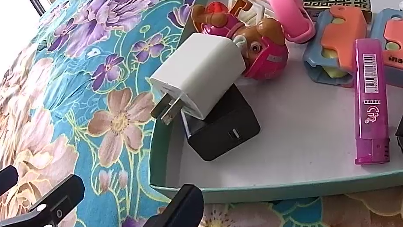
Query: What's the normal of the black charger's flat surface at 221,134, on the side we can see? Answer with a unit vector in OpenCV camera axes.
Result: [0.21, 0.63, -0.75]
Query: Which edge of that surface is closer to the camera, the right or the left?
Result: Left.
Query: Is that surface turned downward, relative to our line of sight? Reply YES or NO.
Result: YES
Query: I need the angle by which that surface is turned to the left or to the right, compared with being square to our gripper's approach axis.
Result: Right by 33°.
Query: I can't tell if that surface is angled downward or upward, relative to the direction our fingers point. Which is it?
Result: Down.
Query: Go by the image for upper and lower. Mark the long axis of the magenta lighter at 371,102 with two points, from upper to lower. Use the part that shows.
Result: 368,38 and 371,165
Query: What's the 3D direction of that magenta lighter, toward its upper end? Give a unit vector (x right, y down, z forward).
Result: [0.14, -0.97, 0.22]
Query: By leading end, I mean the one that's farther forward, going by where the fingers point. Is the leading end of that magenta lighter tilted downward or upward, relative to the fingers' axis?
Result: Up.
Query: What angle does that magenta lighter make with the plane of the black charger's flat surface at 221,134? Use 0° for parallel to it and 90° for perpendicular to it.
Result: 48°.
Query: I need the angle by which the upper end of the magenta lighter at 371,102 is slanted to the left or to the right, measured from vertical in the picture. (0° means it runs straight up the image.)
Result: Left by 2°.
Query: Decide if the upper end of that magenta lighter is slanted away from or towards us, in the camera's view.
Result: Away.
